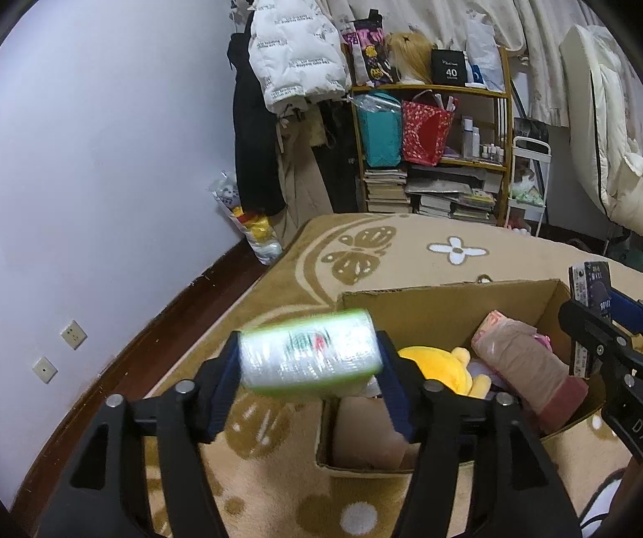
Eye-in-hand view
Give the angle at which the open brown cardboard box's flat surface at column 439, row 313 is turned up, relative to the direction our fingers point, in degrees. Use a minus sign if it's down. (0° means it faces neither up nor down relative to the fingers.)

-23

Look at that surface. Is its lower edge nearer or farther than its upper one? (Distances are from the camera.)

Farther.

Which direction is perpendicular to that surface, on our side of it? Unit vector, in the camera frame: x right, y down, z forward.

[-0.10, 0.61, -0.78]

